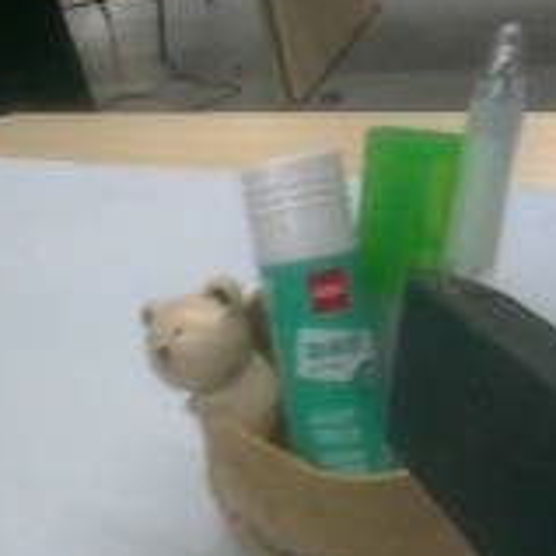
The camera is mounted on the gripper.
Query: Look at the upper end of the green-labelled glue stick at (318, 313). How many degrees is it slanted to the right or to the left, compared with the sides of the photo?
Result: To the left by 11°.
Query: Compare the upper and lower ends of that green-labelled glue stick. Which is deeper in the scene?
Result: The lower end.
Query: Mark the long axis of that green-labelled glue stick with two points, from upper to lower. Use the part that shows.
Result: (288, 159) and (348, 474)
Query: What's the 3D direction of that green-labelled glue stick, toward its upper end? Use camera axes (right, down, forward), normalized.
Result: [-0.18, -0.98, -0.10]
